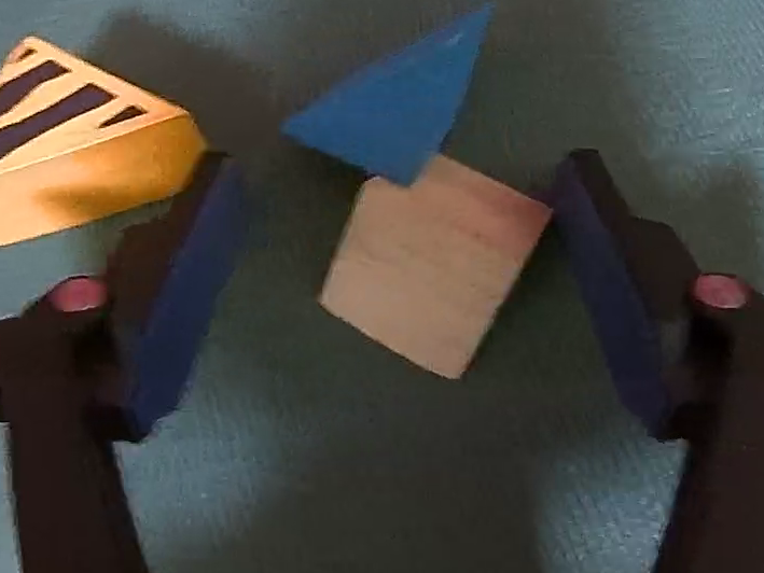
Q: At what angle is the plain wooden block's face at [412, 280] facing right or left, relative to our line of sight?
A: left by 20°
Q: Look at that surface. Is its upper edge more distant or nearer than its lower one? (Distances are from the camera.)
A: nearer
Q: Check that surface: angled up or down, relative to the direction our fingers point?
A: up
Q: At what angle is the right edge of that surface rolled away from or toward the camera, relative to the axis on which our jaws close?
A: toward by 21°
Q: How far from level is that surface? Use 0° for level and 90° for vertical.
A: 33°
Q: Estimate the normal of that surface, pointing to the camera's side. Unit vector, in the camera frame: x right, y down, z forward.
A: (-0.37, 0.26, -0.89)
